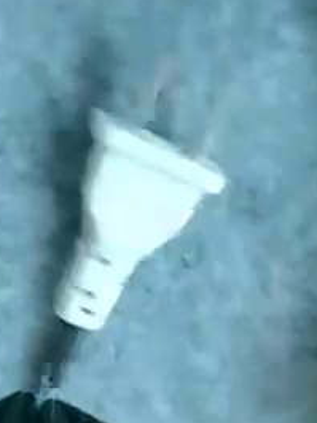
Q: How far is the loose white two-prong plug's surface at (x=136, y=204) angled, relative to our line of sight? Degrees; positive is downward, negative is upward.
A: 19
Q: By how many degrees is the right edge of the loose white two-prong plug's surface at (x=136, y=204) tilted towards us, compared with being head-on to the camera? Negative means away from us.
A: 6
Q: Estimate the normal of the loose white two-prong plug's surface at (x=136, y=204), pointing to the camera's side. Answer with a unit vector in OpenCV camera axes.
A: x=-0.07, y=0.33, z=-0.94
